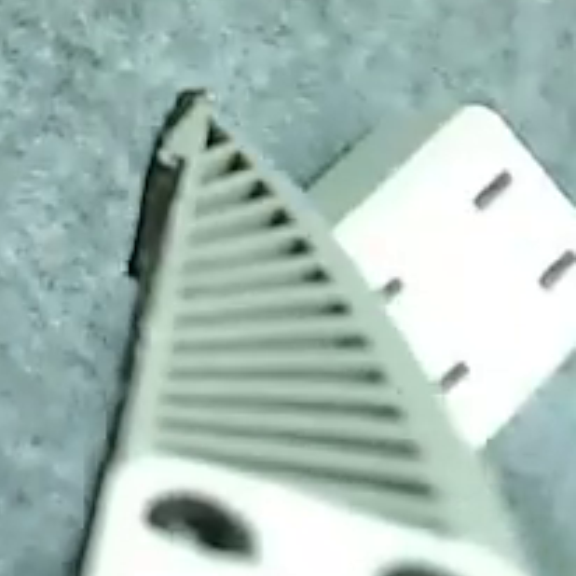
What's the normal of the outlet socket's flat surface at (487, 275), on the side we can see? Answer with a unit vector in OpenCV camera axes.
x=0.67, y=0.12, z=-0.73
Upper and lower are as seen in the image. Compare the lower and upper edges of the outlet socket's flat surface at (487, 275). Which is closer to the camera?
upper
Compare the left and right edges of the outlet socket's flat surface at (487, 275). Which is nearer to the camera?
left
